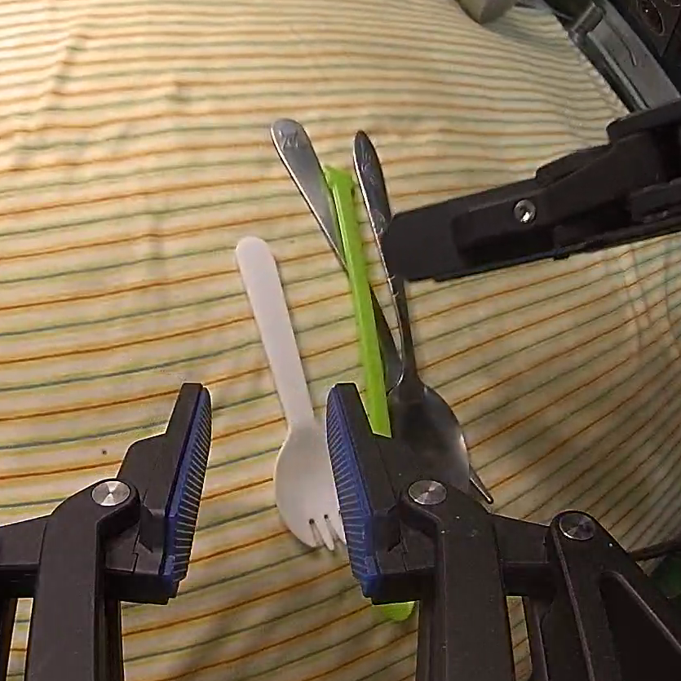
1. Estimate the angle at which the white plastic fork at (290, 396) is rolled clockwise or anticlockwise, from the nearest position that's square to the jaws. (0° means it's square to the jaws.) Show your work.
Ends: upper (255, 235); lower (324, 556)
Axis, lower to upper (right, down, forward): (-0.24, -0.93, 0.28)
Fingers: (-0.14, -0.40, 0.91)
Result: 15 degrees anticlockwise
